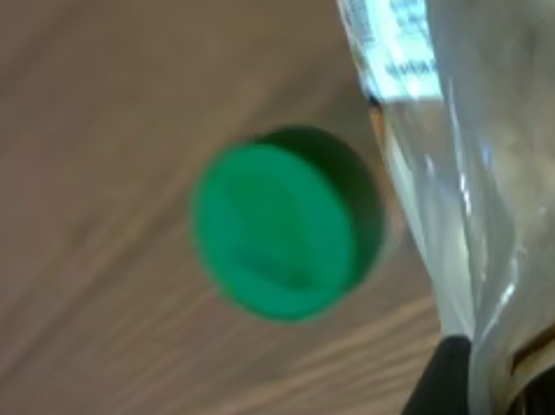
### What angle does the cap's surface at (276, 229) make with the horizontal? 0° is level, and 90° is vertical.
3 degrees

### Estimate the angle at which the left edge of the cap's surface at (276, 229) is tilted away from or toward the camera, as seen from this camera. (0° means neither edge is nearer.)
away by 36 degrees

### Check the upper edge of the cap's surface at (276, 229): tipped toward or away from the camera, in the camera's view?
toward

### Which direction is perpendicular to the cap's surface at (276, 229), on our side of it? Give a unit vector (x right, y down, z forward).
x=-0.54, y=0.37, z=-0.76

